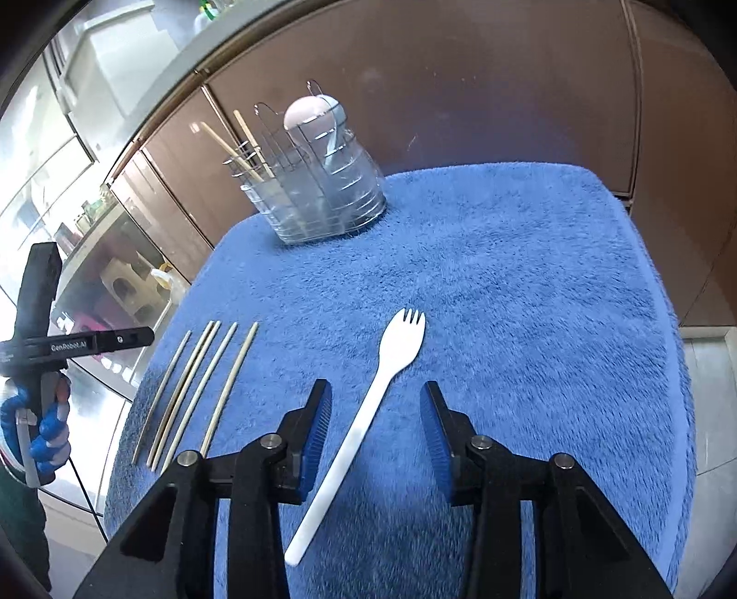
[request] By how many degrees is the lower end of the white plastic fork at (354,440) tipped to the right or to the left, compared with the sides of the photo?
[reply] left by 27 deg
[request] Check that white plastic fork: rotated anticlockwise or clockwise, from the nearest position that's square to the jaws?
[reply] clockwise
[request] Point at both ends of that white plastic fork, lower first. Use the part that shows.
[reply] (287,564) and (415,309)
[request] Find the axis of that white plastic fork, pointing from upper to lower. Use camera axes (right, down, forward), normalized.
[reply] x=-0.43, y=0.79, z=-0.43
